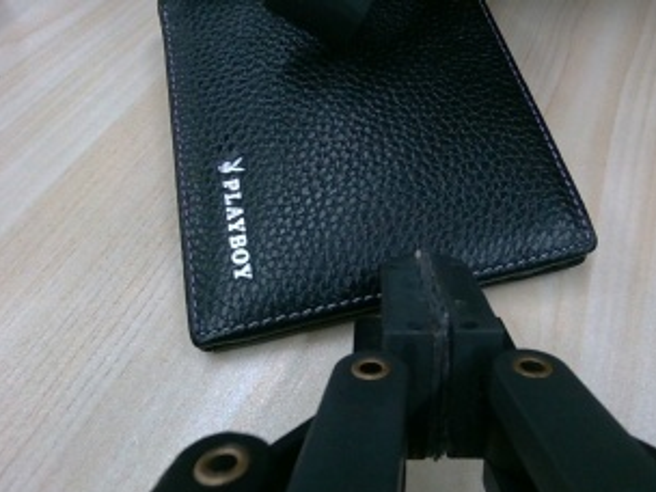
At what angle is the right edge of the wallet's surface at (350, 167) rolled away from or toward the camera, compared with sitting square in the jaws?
1 degree away

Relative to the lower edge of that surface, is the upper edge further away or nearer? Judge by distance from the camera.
further away

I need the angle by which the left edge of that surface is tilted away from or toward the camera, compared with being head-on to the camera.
3 degrees away

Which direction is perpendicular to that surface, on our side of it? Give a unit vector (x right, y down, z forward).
[-0.08, -0.46, -0.88]

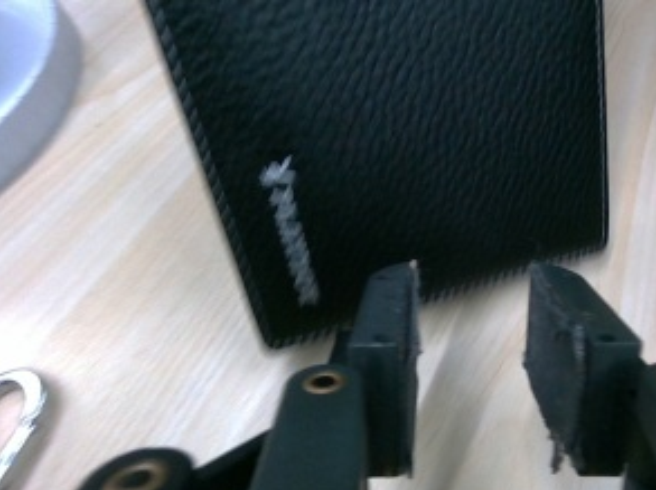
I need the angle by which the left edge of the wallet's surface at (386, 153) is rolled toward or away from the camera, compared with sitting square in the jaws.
16 degrees toward

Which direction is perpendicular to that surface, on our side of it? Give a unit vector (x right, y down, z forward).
[0.06, 0.25, -0.97]

